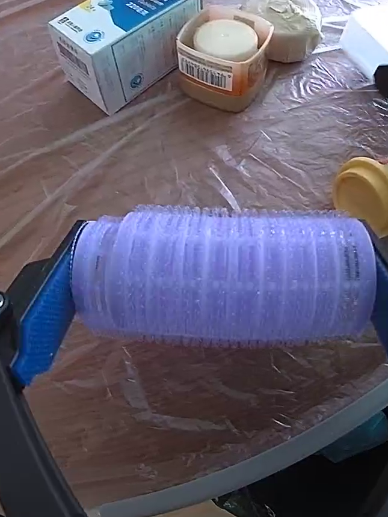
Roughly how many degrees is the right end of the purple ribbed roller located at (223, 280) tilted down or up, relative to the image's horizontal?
0 degrees
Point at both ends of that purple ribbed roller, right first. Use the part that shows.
(376, 272) and (71, 271)
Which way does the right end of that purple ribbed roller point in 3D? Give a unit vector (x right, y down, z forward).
(1.00, 0.02, -0.05)
